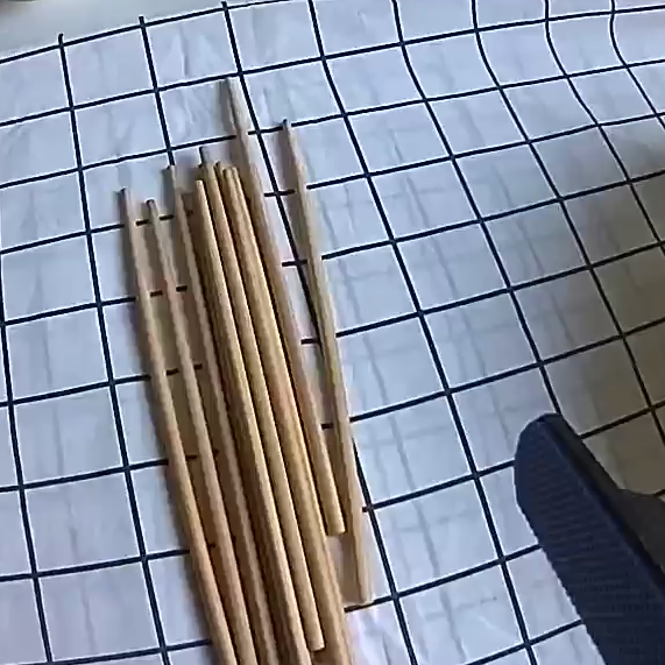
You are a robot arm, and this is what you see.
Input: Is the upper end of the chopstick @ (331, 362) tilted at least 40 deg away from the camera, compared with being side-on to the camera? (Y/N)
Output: N
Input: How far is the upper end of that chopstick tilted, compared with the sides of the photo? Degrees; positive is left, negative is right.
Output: 10
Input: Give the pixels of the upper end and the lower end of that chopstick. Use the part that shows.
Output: (287, 121) and (368, 603)
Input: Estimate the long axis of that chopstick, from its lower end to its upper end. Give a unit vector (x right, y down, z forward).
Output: (-0.16, -0.92, 0.36)
